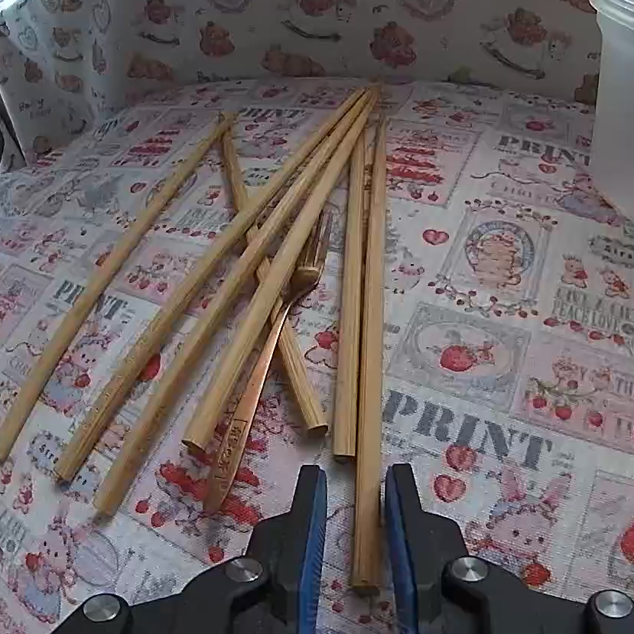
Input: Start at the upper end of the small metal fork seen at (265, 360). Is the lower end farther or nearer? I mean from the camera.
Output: nearer
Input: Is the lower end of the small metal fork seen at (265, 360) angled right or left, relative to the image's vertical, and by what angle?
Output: 23 deg left
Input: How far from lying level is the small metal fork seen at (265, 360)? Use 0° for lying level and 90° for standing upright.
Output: 1 deg
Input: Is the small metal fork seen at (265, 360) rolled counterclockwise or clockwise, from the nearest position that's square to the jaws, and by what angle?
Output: 21 deg clockwise
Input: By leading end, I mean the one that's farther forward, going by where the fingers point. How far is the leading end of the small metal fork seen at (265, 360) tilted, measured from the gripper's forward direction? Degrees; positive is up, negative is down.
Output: 45
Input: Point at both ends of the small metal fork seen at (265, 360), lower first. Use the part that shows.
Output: (205, 512) and (332, 211)
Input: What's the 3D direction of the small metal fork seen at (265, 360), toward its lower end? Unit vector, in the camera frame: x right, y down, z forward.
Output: x=-0.31, y=0.78, z=-0.54
